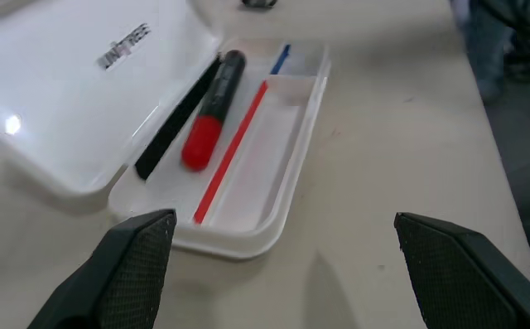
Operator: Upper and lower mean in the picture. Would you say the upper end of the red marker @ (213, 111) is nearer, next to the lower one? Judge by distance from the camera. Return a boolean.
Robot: false
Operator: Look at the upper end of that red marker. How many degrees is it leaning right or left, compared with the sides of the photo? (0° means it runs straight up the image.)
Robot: 22 degrees right
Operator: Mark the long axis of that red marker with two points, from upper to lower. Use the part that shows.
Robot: (238, 51) and (190, 169)
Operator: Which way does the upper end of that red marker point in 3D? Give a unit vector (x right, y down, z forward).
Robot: (0.15, -0.71, 0.69)
